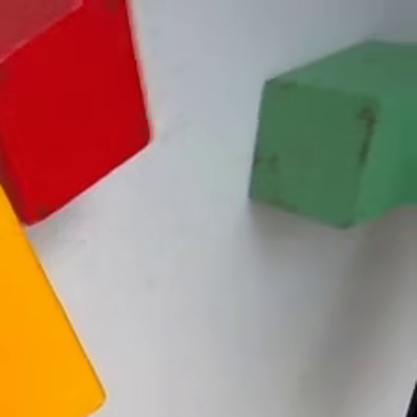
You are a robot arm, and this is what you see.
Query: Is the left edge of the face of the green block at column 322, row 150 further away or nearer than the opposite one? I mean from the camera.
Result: Further away.
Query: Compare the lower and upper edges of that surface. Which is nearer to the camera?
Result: The upper edge.
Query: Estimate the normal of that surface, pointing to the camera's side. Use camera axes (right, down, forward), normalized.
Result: (-0.71, 0.26, -0.65)
